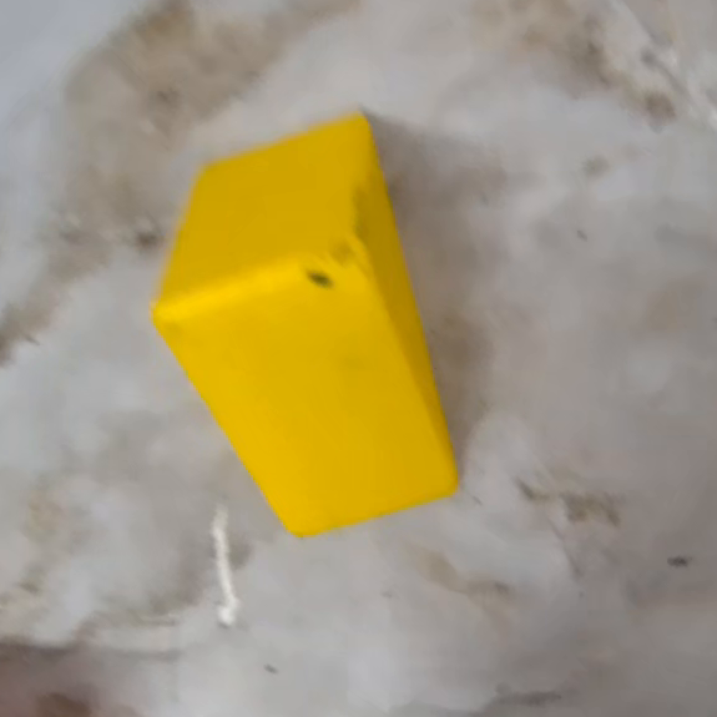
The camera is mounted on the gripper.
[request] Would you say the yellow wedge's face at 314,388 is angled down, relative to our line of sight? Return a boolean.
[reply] true
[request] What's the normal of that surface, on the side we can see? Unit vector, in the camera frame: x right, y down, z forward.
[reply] (-0.05, 0.55, -0.83)
